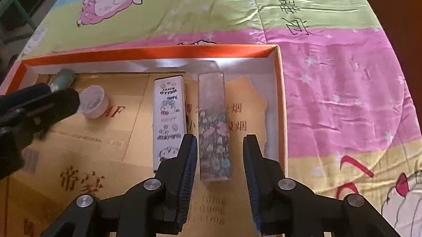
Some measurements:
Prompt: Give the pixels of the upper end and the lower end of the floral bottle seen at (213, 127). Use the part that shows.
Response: (209, 72) and (218, 182)

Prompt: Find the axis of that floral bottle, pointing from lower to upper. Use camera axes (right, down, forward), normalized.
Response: x=-0.06, y=-0.88, z=0.47

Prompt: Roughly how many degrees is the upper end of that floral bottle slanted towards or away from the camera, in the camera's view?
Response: 28° away

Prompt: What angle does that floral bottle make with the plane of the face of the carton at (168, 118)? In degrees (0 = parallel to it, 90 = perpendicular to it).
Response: 0°

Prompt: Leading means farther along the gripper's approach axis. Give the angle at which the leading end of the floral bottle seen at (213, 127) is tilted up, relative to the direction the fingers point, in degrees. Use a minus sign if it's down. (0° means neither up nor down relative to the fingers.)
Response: 38

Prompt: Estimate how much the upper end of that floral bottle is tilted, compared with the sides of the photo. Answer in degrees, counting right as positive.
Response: -4

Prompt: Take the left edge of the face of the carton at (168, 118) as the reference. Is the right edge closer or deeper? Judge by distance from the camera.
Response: closer

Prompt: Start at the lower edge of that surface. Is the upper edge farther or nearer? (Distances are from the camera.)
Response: farther

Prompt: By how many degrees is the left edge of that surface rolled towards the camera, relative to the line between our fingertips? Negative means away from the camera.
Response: -6

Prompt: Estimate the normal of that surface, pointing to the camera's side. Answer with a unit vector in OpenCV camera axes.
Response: x=-0.15, y=-0.46, z=-0.87

